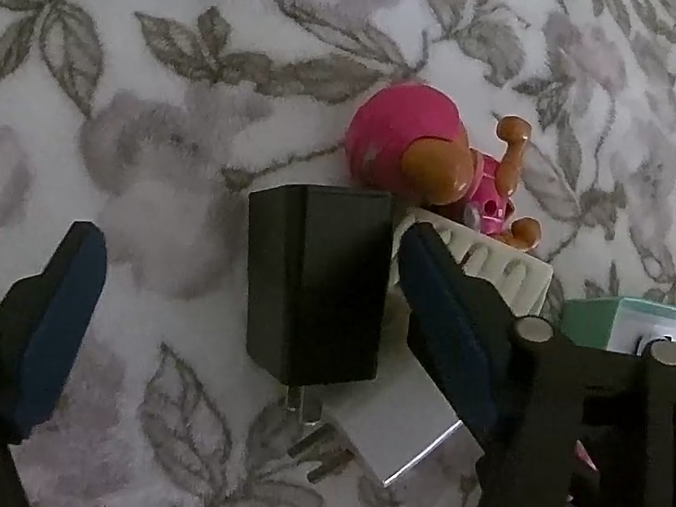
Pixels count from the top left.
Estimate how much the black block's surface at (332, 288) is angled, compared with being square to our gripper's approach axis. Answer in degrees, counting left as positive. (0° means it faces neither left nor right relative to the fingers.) -14
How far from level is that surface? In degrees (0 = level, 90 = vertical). 6°
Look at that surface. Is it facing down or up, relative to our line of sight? down
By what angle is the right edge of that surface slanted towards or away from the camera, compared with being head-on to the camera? 23° away
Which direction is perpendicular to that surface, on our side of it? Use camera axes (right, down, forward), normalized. (0.40, 0.09, -0.91)
